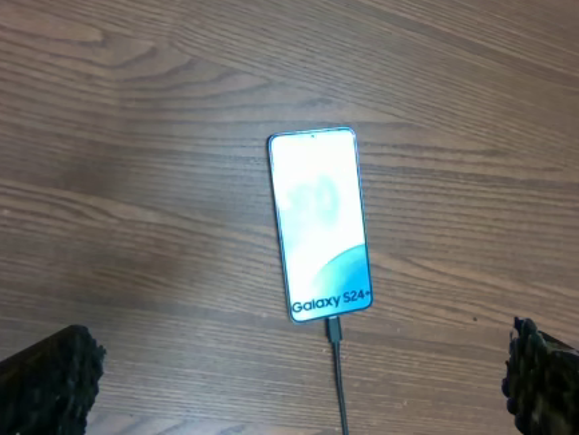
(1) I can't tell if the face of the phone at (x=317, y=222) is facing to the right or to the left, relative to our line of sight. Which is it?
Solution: right
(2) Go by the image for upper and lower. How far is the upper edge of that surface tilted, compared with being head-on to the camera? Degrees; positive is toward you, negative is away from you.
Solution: 6
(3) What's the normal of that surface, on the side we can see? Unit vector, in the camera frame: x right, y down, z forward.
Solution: [0.21, 0.08, -0.97]
